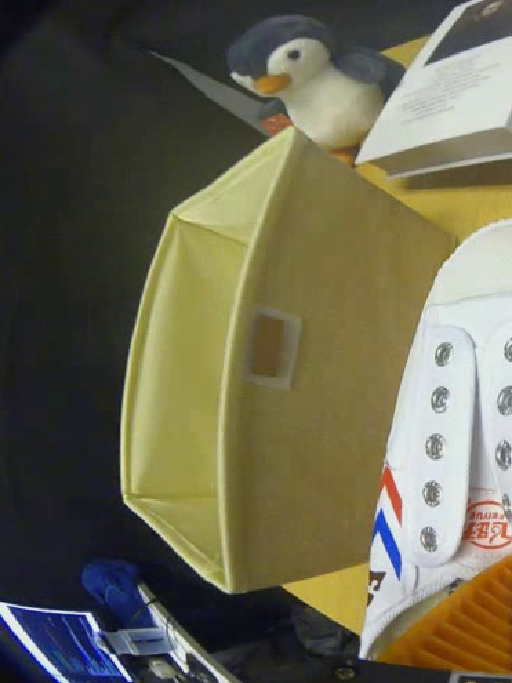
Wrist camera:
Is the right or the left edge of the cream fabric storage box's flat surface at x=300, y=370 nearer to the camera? Left.
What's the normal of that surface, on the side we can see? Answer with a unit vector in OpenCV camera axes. (0.57, -0.02, -0.82)
